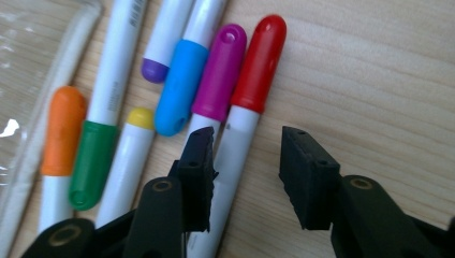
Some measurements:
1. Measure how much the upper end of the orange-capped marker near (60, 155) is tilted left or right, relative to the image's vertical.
8 deg right
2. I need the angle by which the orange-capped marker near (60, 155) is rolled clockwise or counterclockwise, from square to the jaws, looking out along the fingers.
7 deg clockwise
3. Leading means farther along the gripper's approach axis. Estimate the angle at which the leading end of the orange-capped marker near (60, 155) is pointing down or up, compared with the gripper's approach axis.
71 deg up
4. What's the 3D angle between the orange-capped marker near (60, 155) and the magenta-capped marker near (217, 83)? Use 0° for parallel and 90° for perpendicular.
10 deg
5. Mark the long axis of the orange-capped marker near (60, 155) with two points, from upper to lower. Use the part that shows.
(69, 86) and (50, 231)
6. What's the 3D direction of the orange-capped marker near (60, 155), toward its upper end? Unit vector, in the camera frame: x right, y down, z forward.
[0.12, -0.99, 0.01]
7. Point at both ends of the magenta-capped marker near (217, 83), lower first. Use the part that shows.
(200, 138) and (235, 24)
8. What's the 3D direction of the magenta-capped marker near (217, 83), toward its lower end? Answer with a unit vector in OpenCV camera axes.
[-0.30, 0.95, 0.03]
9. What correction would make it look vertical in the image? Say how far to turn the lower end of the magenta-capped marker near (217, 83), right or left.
Turn it 17 deg right
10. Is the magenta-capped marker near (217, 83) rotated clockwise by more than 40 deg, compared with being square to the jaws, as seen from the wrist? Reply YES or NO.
NO
